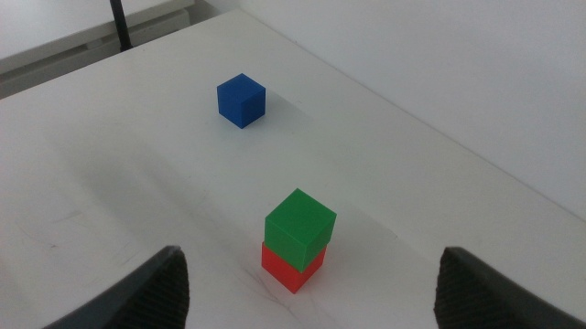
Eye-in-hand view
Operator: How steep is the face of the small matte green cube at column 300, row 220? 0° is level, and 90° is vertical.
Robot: 4°
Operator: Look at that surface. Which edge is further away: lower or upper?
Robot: the upper edge
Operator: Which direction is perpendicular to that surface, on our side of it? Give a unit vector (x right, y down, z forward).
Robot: x=0.05, y=-0.64, z=-0.77
